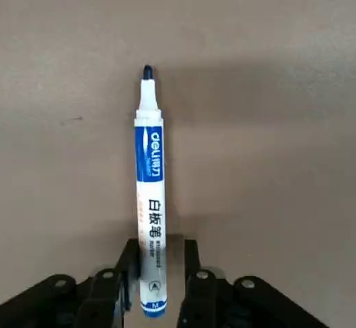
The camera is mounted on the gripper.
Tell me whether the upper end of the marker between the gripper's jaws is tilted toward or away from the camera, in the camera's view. toward
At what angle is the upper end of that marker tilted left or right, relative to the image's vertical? left by 2 degrees
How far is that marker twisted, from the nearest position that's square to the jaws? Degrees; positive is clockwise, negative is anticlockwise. 0
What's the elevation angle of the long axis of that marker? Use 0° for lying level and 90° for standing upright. 5 degrees
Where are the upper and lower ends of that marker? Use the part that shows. (147, 65) and (155, 317)
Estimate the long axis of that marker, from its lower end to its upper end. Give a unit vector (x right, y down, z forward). (-0.01, -0.99, -0.16)
